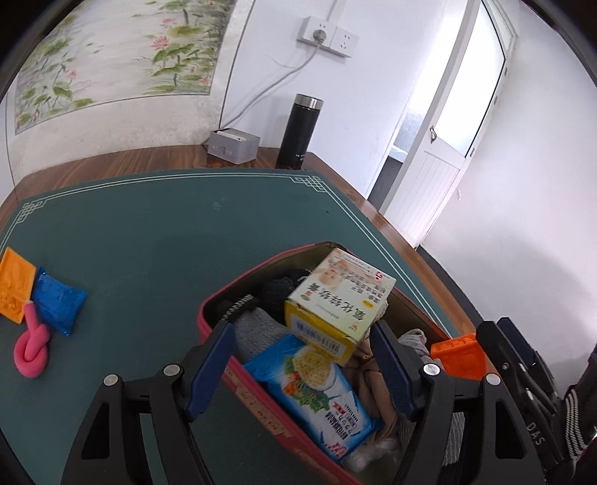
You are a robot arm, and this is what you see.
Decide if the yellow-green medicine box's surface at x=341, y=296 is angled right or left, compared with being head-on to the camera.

Right

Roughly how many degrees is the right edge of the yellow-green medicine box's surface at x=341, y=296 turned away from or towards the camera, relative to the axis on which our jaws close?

4° away

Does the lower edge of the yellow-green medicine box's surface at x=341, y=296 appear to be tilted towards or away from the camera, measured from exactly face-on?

Towards

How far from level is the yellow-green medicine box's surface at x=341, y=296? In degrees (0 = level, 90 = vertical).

12°

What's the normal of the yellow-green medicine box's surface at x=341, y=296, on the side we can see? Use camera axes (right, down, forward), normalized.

x=0.08, y=-0.74, z=-0.67

